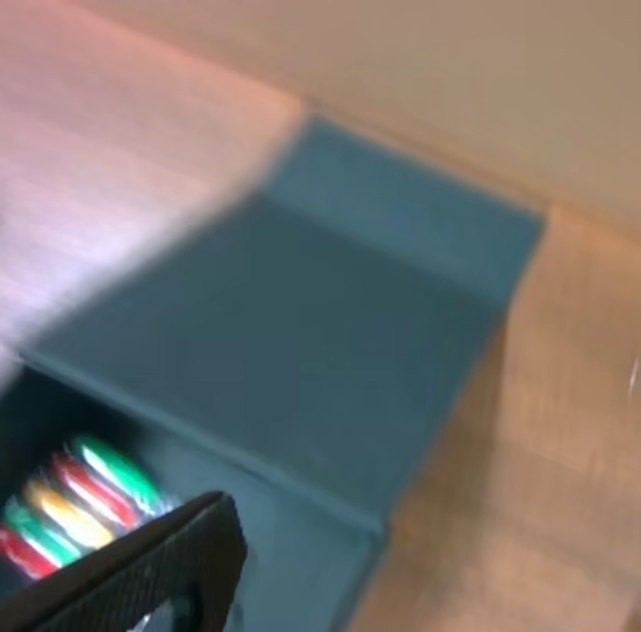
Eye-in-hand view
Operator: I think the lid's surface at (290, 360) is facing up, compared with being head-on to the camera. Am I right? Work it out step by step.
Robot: Normal (right, down, forward): (0.07, -0.68, -0.73)
Result: yes
